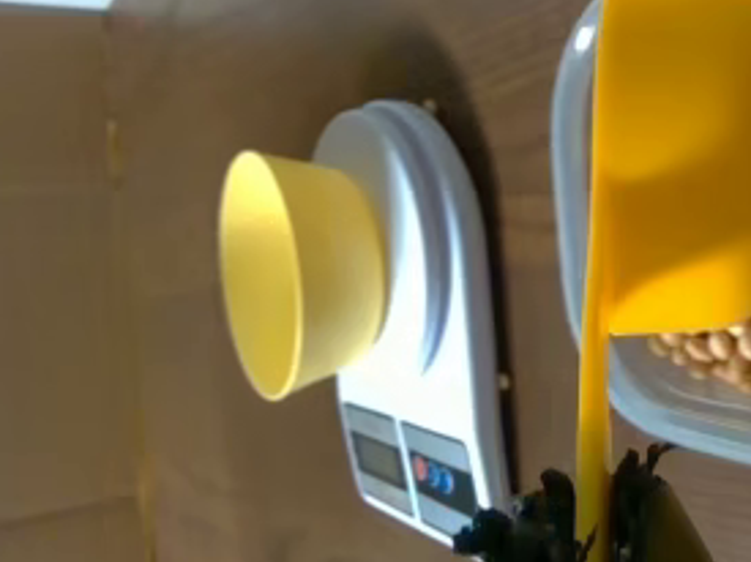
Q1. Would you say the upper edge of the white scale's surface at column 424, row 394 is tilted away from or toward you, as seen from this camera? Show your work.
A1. Normal (right, down, forward): (-0.88, 0.23, -0.41)
Result: Toward

